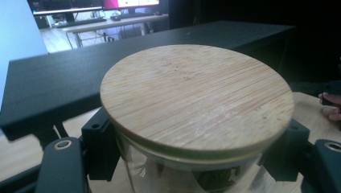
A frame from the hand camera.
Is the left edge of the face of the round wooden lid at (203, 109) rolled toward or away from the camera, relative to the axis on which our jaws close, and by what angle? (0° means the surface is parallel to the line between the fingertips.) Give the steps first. Normal (right, down, forward): x=0.01, y=-0.78, z=-0.63
Line between the fingertips: x=1.00, y=0.00, z=0.00
Result: 0 degrees
